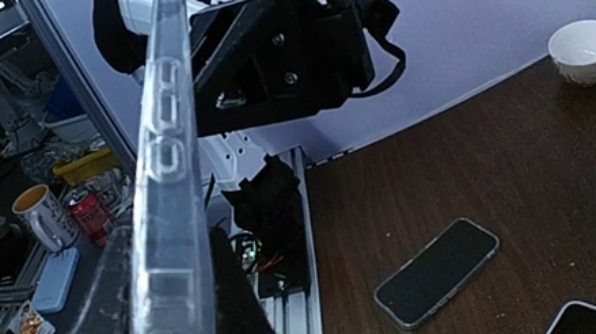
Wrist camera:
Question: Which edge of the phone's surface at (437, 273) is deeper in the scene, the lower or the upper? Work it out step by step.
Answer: Normal (right, down, forward): (-0.35, -0.73, -0.59)
Result: upper

